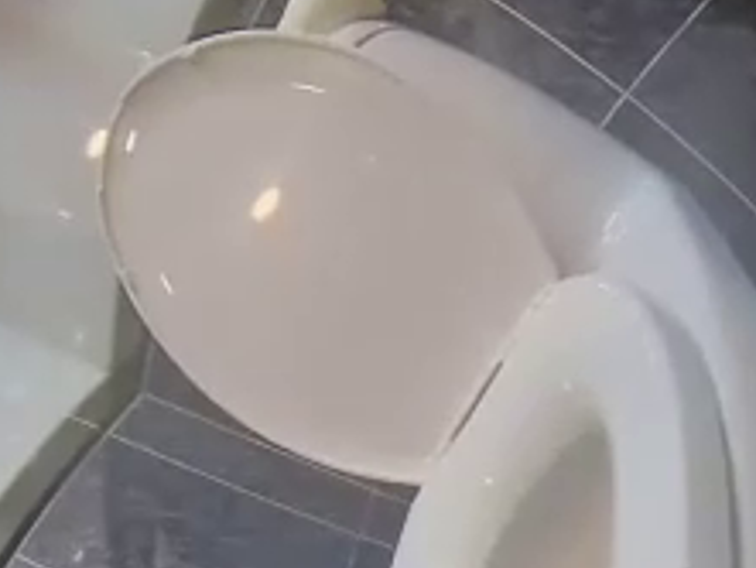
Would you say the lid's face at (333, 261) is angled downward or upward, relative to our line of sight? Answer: Downward
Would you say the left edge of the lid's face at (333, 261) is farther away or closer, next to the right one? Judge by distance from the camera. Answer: Farther away
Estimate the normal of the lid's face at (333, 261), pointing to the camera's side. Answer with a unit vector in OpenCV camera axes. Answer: [-0.47, 0.21, -0.86]
